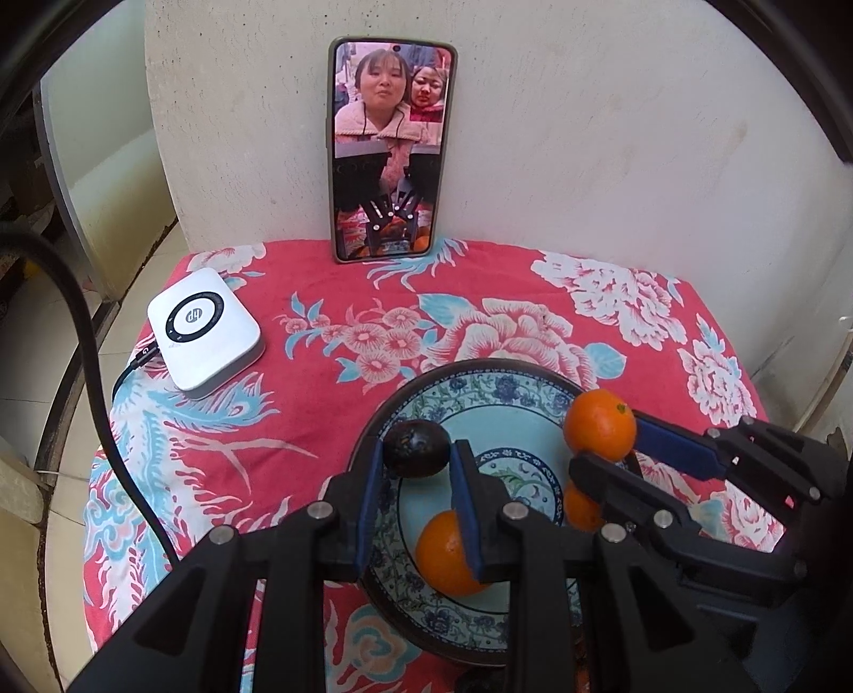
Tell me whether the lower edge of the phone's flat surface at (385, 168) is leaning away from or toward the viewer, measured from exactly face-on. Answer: away from the viewer
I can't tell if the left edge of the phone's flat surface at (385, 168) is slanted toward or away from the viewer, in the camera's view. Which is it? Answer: toward the viewer
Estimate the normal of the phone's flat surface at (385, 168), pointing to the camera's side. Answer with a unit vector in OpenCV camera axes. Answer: x=0.31, y=0.70, z=-0.64
